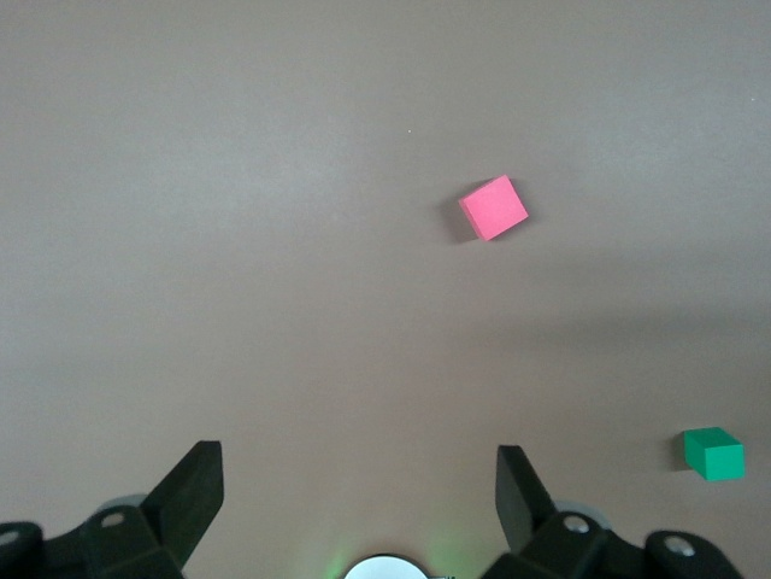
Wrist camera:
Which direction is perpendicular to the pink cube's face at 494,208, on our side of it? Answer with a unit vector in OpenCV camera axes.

(-0.07, 0.16, -0.99)

